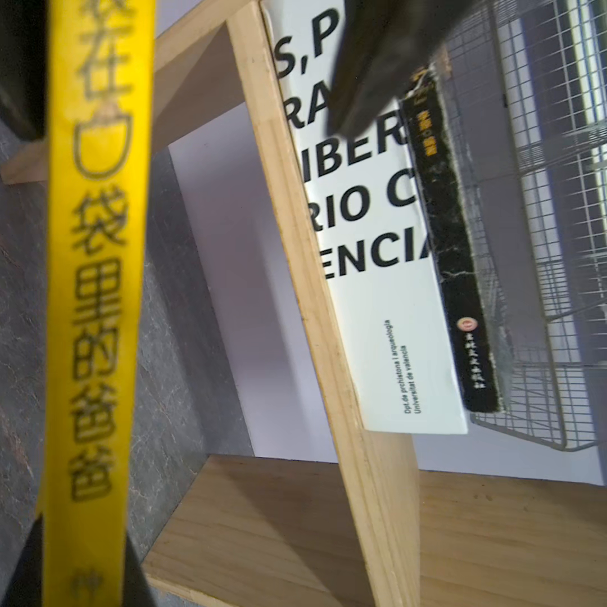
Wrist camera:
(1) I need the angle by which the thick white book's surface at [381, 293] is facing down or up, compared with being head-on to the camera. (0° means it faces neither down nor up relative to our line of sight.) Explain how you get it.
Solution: Normal (right, down, forward): x=-0.12, y=0.27, z=-0.96
Result: Down by 14°
